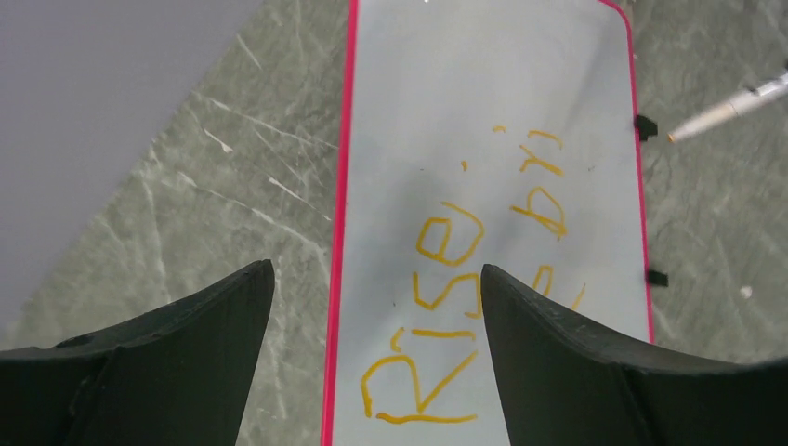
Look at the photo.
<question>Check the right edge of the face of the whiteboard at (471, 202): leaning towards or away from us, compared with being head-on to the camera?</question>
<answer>Away.</answer>
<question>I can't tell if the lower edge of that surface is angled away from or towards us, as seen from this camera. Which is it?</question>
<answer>Towards.</answer>
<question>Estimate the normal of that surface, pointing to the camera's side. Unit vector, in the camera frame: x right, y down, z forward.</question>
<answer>[0.43, -0.15, -0.89]</answer>
